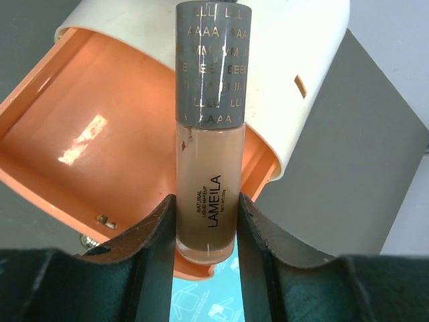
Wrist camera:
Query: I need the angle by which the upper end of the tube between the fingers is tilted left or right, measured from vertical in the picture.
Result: 1 degree right
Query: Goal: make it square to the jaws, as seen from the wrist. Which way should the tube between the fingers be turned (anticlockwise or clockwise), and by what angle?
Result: Turn it 1 degree anticlockwise
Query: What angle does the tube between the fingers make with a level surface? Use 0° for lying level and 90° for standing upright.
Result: 16 degrees
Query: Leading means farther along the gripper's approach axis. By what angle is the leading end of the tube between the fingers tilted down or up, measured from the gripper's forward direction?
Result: 57 degrees up
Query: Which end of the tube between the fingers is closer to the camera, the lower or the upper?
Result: Upper
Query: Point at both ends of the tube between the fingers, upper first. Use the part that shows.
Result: (212,1) and (208,264)
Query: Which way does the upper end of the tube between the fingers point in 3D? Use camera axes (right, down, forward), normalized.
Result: (0.02, -0.96, -0.28)
